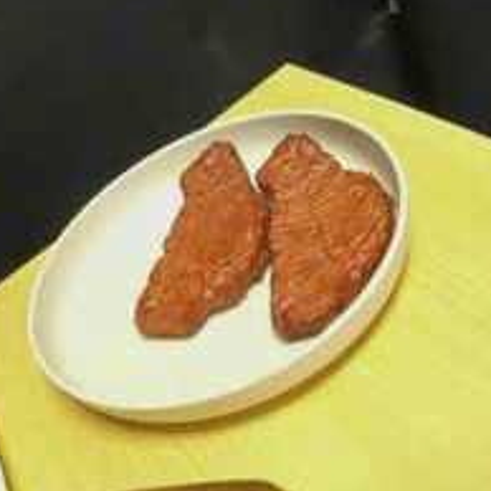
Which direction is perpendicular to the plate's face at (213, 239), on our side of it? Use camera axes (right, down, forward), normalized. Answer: x=-0.50, y=-0.60, z=-0.62
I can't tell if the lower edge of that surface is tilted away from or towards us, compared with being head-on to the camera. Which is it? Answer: towards us
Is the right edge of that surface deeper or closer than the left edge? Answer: closer
